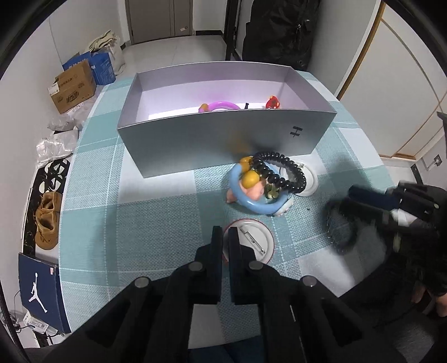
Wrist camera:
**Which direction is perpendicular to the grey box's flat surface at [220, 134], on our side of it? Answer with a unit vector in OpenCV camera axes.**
(0.22, 0.85, -0.47)

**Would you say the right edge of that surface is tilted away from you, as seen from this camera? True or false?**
true

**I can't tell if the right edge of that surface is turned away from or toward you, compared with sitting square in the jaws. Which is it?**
away

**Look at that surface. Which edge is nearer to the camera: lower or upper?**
the upper edge

